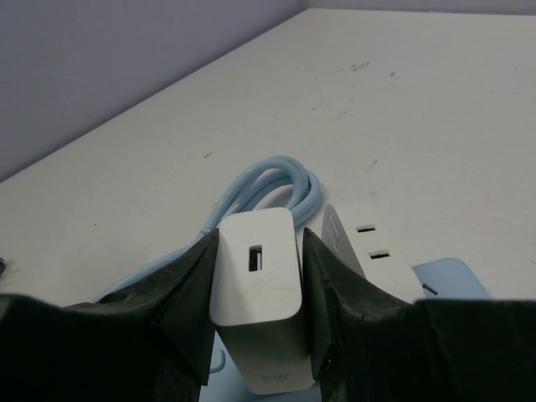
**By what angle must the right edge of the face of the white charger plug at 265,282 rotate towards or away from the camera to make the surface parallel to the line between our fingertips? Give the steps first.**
Normal (right, down, forward): [-0.04, -0.73, -0.68]
Line between the fingertips: [1.00, 0.00, -0.03]
Result: Turn it 1 deg away from the camera

